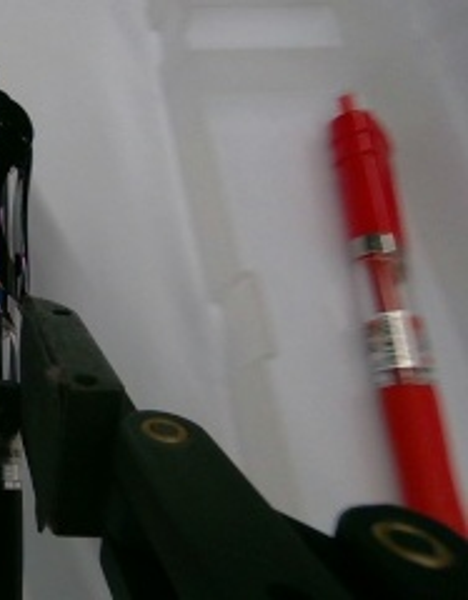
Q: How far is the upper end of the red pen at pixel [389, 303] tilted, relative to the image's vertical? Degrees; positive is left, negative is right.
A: 12
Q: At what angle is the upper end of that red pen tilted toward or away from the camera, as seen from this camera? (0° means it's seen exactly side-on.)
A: 21 deg away
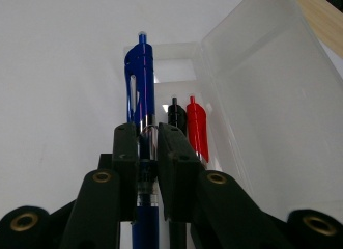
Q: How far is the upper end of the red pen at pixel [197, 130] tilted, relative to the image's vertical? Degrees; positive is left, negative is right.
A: 9
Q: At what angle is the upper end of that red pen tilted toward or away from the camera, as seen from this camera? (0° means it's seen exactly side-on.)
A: 19 deg away
